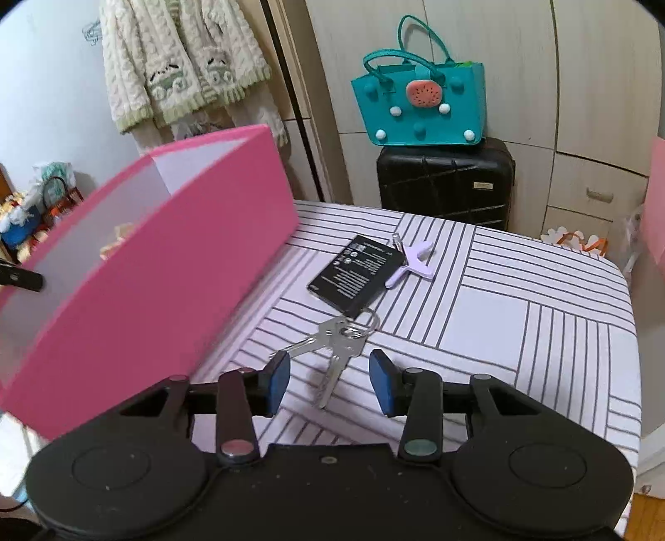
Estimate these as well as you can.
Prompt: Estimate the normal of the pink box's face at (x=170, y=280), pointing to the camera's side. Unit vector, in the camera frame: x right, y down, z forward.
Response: x=0.88, y=0.17, z=-0.43

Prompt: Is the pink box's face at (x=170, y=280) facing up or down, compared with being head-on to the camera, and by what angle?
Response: down by 12°

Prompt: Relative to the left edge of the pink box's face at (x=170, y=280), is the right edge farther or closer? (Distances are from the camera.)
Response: farther

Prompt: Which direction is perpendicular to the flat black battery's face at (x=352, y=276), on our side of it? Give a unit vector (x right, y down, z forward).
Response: x=-0.36, y=-0.65, z=-0.67

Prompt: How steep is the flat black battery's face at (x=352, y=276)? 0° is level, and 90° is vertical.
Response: 11°

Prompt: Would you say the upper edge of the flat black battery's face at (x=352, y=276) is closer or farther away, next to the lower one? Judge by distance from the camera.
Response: farther away

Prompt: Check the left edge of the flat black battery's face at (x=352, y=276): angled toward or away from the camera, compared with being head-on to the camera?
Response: away

